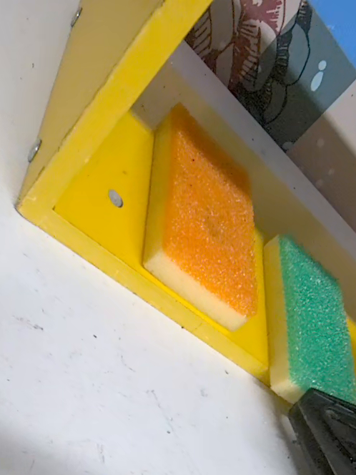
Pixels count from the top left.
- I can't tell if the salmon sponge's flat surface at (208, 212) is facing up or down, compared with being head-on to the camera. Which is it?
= Up.
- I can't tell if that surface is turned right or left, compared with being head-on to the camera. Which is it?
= Right.
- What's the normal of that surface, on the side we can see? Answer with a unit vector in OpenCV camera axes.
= (0.68, -0.53, -0.52)
